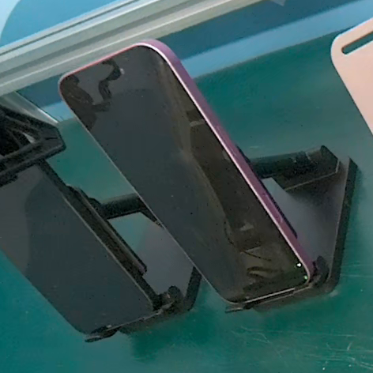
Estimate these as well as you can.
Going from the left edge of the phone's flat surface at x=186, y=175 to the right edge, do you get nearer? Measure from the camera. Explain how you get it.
Normal (right, down, forward): x=-0.53, y=0.46, z=-0.71
Result: yes

